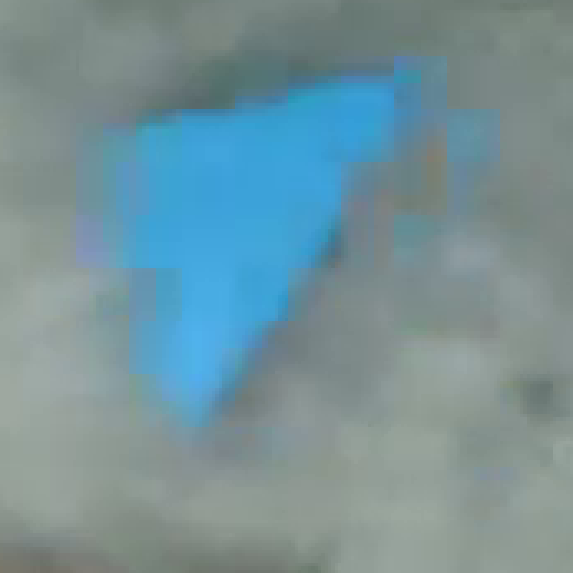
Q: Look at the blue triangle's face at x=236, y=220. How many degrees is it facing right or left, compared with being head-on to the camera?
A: left by 6°
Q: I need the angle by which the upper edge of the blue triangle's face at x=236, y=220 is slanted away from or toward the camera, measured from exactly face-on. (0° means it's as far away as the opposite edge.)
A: toward by 3°
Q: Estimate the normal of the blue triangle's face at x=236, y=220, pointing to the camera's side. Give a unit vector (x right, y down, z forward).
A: (-0.07, 0.09, -0.99)
